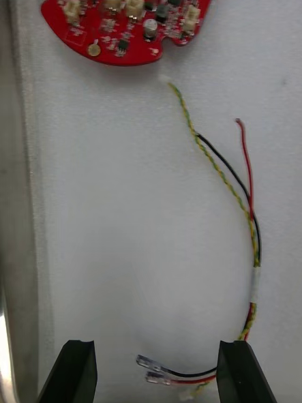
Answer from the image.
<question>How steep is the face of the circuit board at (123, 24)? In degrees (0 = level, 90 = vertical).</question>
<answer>5 deg</answer>
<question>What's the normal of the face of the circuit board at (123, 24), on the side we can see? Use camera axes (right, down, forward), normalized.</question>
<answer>(-0.01, 0.15, -0.99)</answer>
